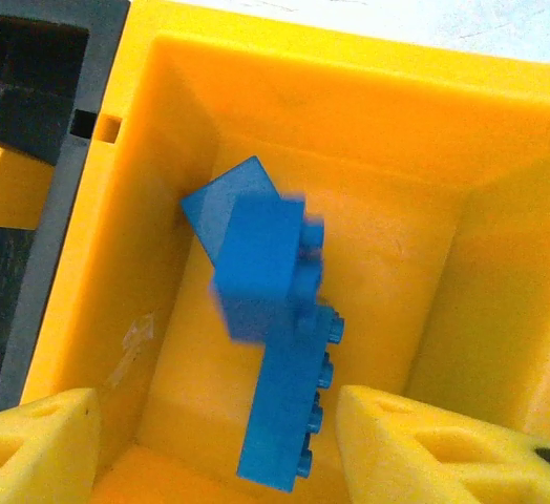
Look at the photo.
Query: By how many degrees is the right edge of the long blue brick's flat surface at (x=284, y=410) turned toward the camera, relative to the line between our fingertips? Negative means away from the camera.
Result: 13
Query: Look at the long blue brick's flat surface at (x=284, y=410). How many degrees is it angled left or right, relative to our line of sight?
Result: left by 4 degrees
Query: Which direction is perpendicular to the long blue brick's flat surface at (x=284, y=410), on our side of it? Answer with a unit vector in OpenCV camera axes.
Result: (-0.09, -0.02, -1.00)
